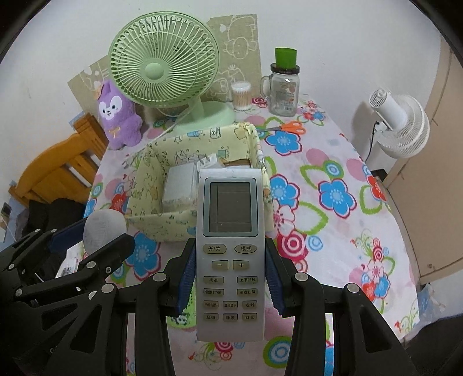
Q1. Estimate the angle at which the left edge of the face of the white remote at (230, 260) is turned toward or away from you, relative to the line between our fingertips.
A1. Away by 1 deg.

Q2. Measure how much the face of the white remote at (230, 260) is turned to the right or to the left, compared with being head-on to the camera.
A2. Left by 1 deg.

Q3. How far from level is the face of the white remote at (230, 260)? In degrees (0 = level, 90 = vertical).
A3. 15 deg.

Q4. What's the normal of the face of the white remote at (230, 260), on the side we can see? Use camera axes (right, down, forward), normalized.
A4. [-0.01, -0.36, -0.93]

